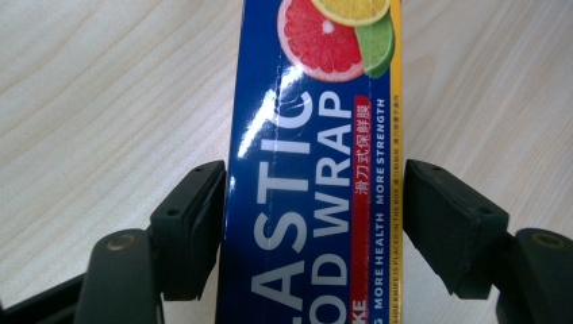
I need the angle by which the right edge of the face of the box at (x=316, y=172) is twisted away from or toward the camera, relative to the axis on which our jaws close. Away by 8 degrees.
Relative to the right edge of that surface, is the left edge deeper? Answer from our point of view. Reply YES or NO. NO
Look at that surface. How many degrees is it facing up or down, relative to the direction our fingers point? Up by 26 degrees.
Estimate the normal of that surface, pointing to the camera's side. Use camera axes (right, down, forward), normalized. (0.13, -0.15, -0.98)
